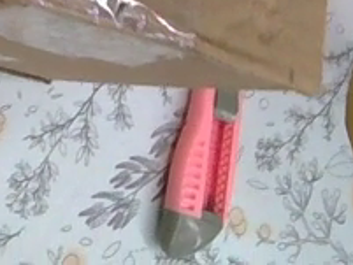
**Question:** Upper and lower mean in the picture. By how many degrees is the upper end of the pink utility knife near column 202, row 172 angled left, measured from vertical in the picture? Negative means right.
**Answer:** -11

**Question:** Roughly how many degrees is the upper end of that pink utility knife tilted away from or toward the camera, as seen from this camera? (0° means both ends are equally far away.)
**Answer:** away by 3°

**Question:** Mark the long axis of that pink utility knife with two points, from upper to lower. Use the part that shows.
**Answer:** column 218, row 88 and column 185, row 262

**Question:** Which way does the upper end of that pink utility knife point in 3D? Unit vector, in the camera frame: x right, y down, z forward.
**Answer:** x=0.25, y=-0.96, z=0.08

